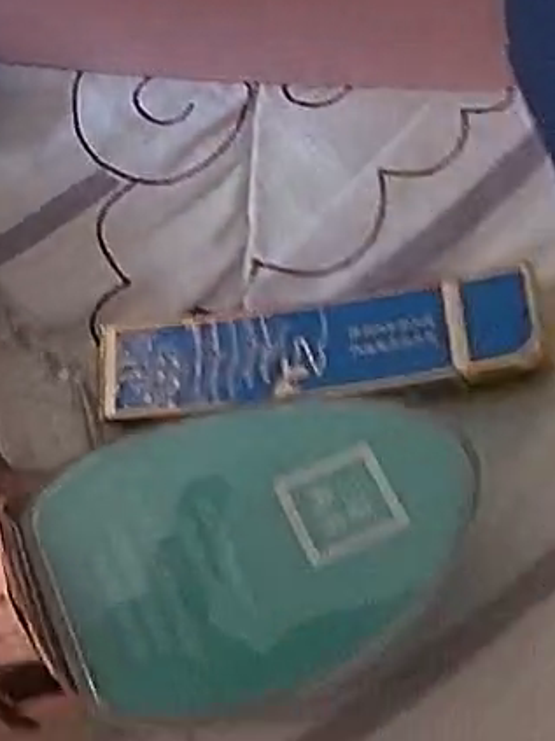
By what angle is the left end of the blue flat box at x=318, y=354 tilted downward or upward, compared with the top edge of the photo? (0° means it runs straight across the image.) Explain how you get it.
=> Ends: left x=94, y=377; right x=539, y=313
Result: 8° downward.
